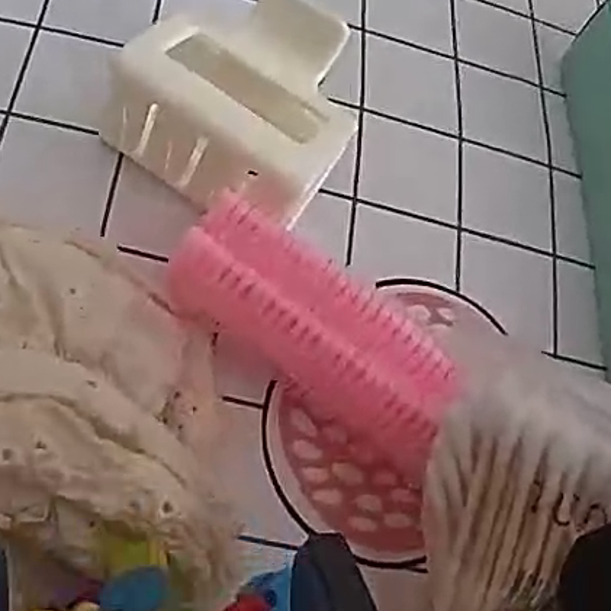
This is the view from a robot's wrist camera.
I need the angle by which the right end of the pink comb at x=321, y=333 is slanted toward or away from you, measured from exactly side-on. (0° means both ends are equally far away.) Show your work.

Ends: right x=450, y=438; left x=189, y=230
Axis, left to right (right, down, forward): (0.78, 0.62, 0.09)
Result: Away by 7°.

